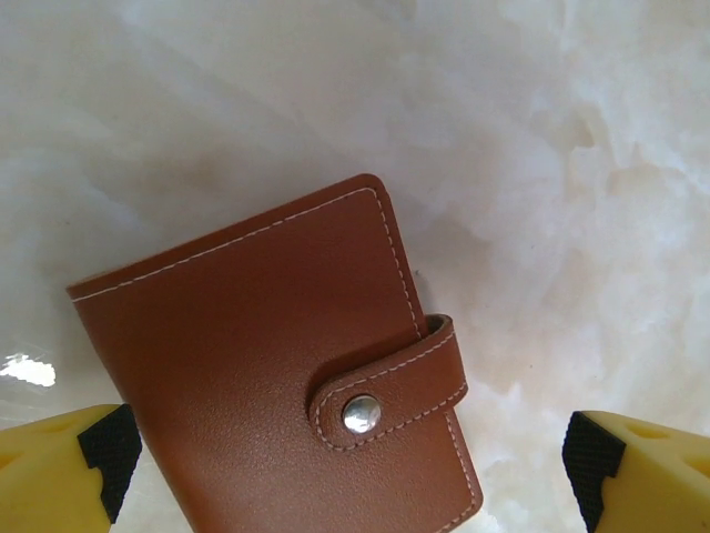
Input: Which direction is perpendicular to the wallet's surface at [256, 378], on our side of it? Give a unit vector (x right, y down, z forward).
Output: (0.26, 0.17, -0.95)
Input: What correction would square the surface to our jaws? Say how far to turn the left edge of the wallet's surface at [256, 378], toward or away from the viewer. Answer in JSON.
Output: {"turn": "away", "degrees": 15}
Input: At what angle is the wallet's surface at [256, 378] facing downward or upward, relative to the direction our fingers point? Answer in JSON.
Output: {"direction": "up", "degrees": 16}
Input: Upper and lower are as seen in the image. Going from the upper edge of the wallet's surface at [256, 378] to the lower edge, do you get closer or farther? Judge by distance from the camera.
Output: Farther
